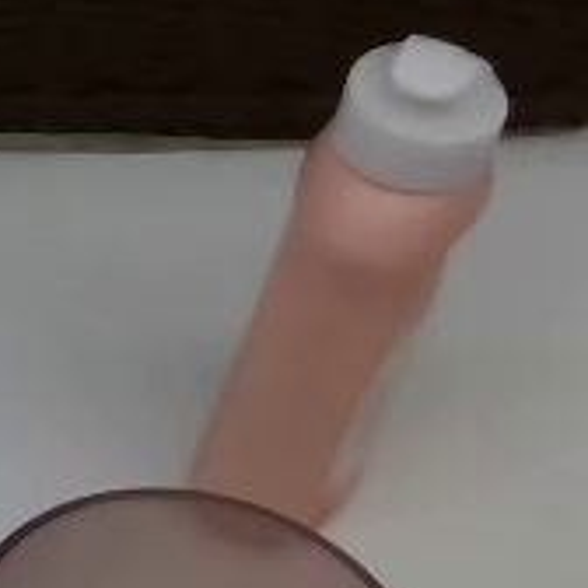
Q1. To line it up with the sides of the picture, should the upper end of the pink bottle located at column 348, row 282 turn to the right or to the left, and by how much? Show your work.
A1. Ends: upper column 454, row 46; lower column 247, row 504
Result: turn it 24 degrees to the left

